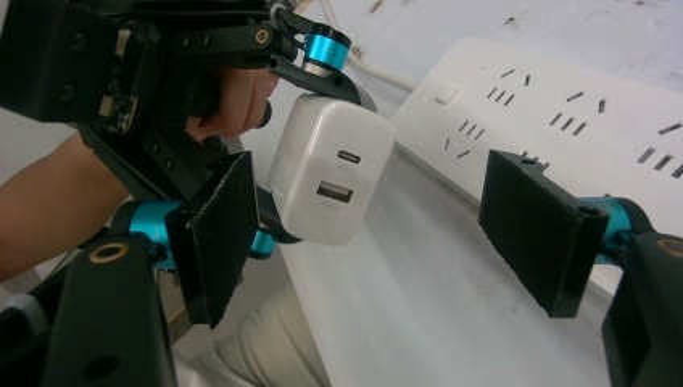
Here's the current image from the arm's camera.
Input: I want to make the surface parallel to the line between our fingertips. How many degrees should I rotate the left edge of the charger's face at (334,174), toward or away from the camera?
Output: Turn it away from the camera by 7°.
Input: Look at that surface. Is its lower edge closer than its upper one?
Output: No.
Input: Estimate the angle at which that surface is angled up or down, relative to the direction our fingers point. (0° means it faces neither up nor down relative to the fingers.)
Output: 0°.
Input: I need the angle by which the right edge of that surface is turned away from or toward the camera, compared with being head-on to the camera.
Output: Away by 7°.
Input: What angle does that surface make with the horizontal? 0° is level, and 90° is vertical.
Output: 64°.
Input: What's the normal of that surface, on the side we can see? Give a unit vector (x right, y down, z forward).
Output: x=0.13, y=0.31, z=-0.94
